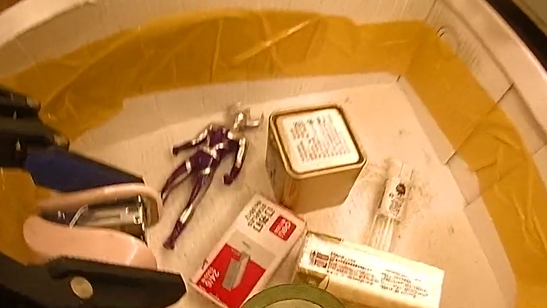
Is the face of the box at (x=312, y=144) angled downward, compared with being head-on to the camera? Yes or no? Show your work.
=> Normal (right, down, forward): x=0.00, y=-0.54, z=-0.84
Result: no
